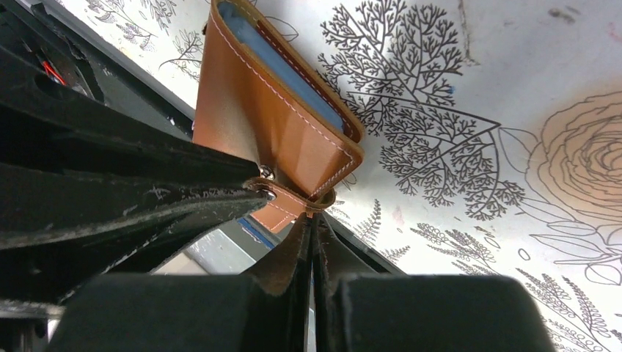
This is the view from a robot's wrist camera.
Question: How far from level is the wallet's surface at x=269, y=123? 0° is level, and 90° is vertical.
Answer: 6°

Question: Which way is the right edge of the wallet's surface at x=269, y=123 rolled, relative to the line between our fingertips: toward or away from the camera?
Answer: toward

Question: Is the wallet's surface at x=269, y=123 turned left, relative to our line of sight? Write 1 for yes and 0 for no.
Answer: 1

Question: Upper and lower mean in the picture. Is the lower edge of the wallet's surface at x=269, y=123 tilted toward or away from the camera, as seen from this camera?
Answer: away

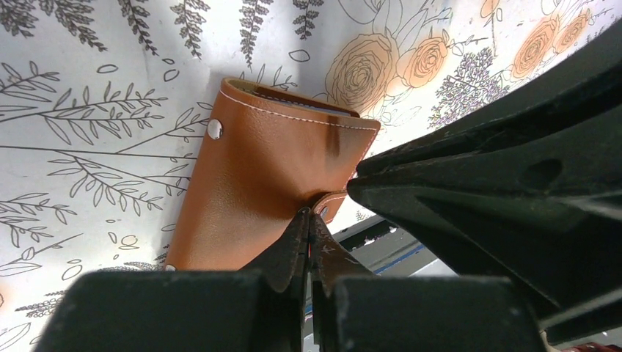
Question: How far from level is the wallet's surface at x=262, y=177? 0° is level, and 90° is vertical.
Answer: 4°

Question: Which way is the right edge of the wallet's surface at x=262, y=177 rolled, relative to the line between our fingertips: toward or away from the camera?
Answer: away

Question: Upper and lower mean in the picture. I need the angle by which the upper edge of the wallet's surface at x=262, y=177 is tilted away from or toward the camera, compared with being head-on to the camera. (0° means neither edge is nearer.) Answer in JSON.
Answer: {"direction": "toward", "degrees": 42}

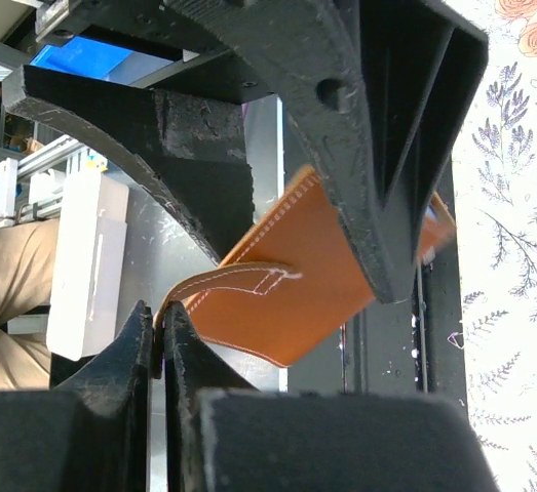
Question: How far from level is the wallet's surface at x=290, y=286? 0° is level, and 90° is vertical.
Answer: 69°

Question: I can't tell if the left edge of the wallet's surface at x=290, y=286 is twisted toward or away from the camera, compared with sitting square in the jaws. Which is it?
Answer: toward

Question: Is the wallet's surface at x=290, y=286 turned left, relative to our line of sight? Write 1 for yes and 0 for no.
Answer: 0

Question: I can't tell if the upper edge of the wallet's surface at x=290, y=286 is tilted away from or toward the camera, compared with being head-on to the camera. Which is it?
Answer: toward

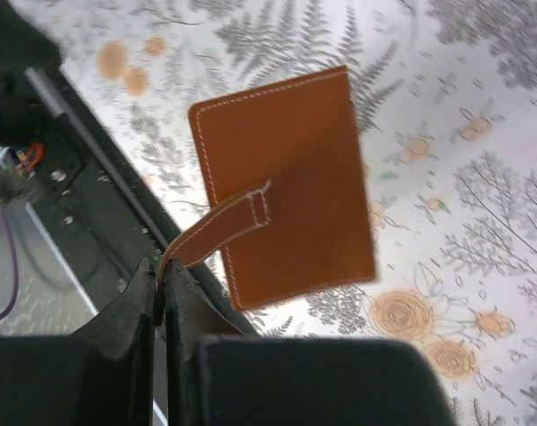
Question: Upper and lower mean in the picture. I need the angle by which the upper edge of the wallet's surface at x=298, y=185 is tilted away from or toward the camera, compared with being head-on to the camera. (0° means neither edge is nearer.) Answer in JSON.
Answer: {"direction": "toward", "degrees": 9}

